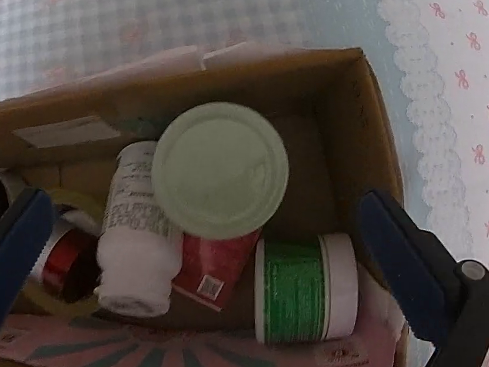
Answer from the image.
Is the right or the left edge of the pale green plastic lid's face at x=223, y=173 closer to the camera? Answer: Right
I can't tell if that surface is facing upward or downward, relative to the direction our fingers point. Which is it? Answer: Up
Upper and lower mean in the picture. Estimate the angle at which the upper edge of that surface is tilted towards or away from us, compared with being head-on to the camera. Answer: 0°
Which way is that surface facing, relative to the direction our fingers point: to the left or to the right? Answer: Left
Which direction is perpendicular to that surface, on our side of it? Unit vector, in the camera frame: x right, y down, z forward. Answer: x=-0.11, y=0.03, z=-0.99
